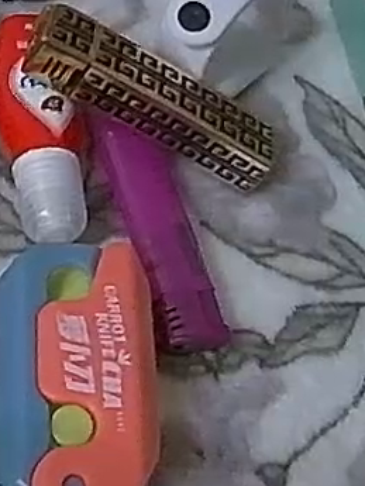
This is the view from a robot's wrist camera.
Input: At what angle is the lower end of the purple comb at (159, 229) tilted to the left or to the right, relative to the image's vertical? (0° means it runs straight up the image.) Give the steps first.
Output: Ends: lower (207, 354); upper (106, 106)
Result: 22 degrees right
